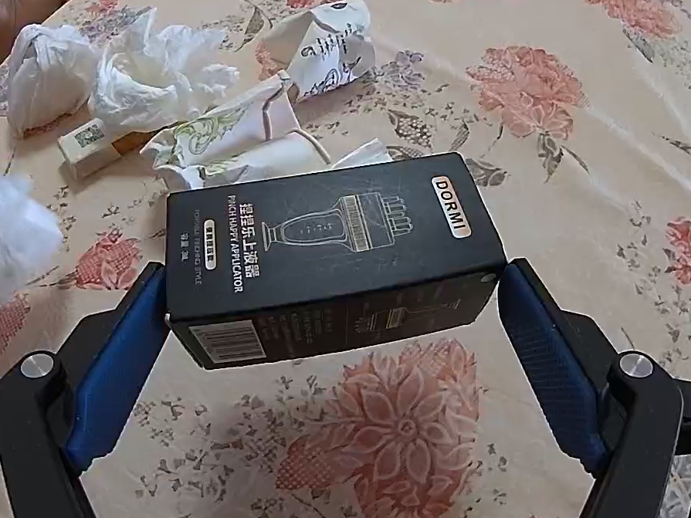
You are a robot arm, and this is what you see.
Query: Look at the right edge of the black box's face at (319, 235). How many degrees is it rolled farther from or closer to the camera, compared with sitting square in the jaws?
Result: closer by 1 deg
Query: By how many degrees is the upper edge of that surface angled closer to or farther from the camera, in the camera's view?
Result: farther by 33 deg
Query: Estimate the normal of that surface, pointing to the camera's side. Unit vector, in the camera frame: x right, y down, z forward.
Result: x=0.00, y=-0.50, z=-0.87
